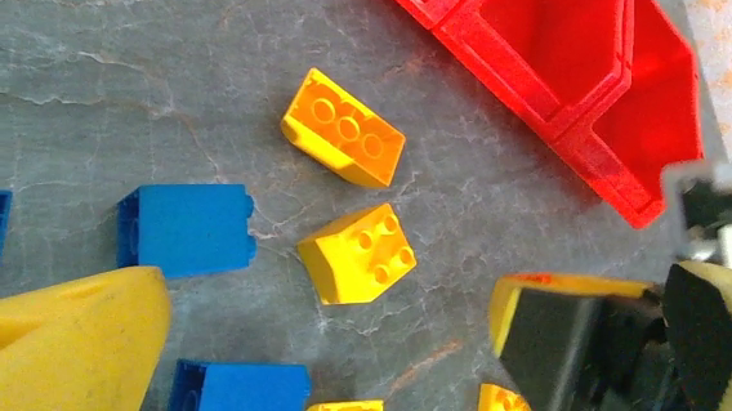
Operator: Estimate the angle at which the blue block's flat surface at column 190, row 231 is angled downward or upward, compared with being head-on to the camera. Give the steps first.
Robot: Normal (right, down, forward): x=0.58, y=-0.15, z=-0.80
Result: 6 degrees up
